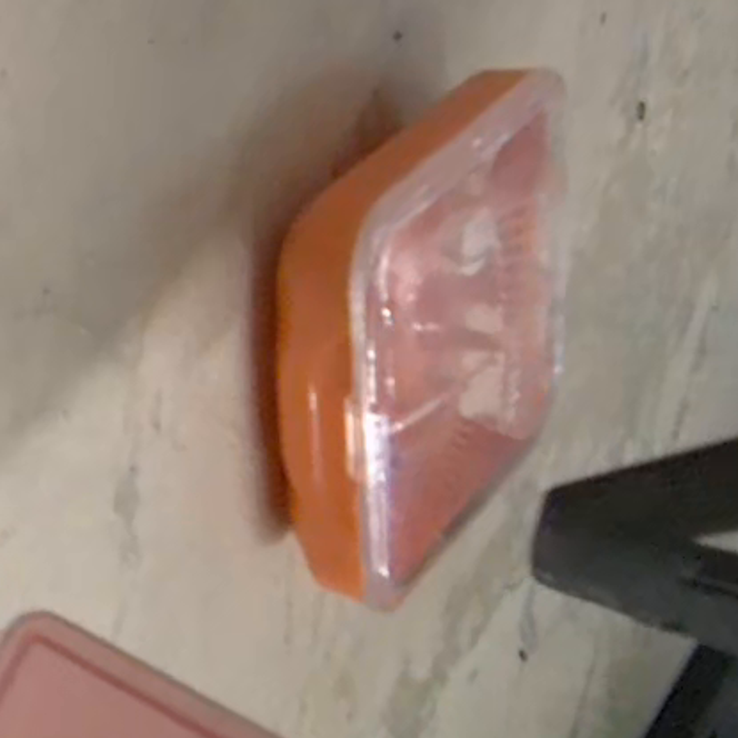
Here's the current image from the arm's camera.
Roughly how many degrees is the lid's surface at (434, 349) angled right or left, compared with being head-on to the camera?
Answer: 66 degrees right
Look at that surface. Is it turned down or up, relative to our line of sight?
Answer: down
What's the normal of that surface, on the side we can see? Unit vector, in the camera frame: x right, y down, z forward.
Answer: (0.89, 0.15, -0.44)
